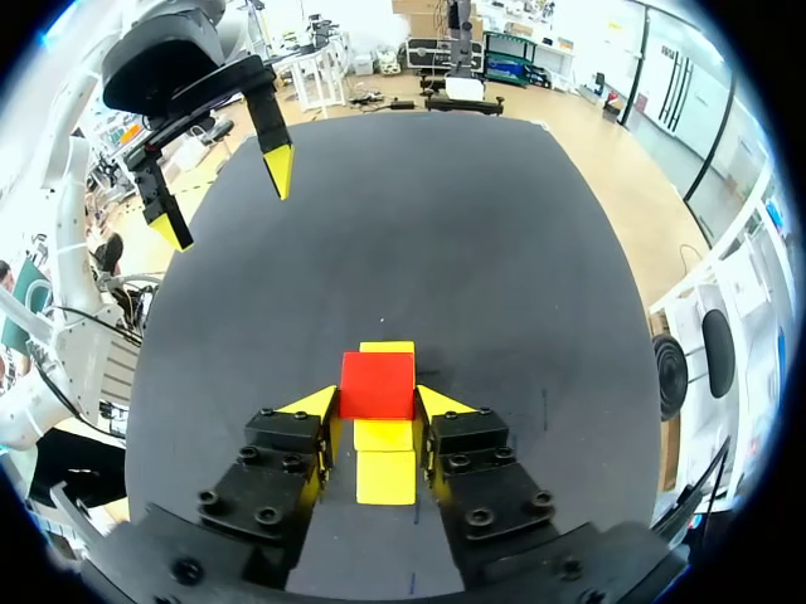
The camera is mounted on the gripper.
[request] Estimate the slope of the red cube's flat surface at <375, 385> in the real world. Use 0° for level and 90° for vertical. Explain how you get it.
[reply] Normal (right, down, forward): x=0.01, y=-0.41, z=-0.91
Up: x=-0.03, y=-0.44, z=-0.90
Result: 3 degrees
